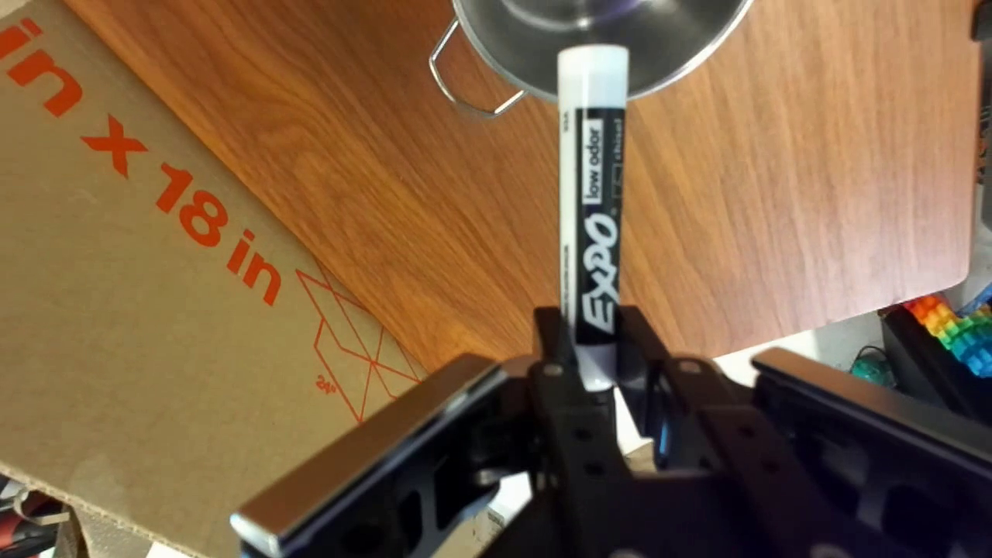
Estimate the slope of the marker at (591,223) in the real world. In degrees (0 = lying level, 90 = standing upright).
30°
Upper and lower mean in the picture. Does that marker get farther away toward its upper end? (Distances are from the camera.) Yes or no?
no
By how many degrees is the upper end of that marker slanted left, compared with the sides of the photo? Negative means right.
0
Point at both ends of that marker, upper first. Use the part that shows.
(592,44) and (591,391)
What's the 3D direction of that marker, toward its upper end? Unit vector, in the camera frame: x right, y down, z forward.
(-0.03, -0.97, -0.22)
